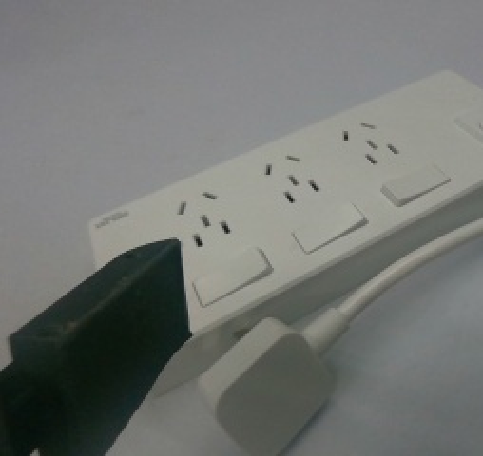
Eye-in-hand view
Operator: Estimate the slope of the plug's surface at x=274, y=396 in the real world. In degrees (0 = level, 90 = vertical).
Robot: 65°
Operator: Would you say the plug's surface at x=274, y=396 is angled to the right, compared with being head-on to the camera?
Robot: Yes
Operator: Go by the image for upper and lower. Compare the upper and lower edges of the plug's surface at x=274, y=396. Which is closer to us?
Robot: Upper
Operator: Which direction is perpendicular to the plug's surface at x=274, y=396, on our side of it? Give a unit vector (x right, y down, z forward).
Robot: x=0.39, y=0.17, z=-0.90
